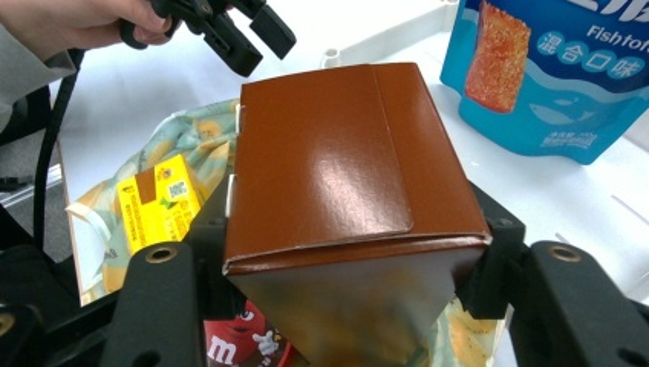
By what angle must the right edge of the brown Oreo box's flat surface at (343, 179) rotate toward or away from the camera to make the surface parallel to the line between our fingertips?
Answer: turn it 3° away from the camera
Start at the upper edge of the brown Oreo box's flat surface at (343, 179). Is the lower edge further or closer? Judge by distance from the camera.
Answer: closer
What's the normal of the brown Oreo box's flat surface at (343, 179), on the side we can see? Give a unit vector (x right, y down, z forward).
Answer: (-0.05, -0.58, -0.81)
